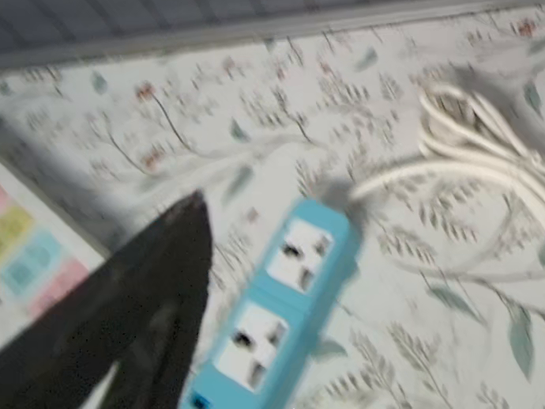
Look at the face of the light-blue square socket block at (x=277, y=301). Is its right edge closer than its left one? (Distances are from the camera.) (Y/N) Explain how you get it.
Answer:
Normal (right, down, forward): x=-0.40, y=-0.41, z=-0.82
Result: Y
